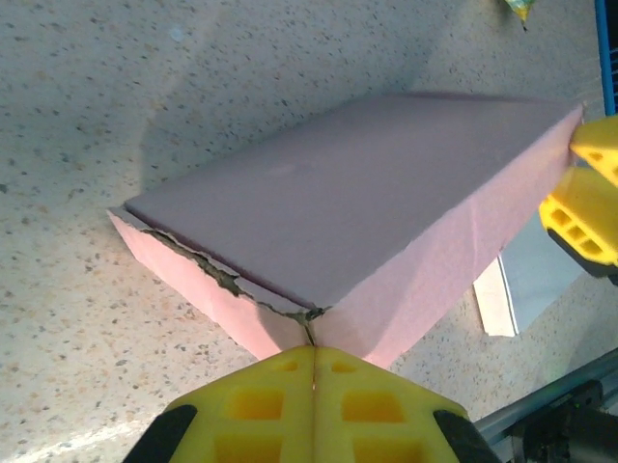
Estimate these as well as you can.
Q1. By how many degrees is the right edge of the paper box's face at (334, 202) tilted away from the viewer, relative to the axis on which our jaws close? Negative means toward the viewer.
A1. -8

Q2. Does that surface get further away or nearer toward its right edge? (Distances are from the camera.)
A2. nearer

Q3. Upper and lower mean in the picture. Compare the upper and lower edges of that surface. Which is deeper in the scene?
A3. the upper edge

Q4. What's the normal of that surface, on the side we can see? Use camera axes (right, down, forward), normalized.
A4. x=-0.15, y=-0.85, z=-0.51

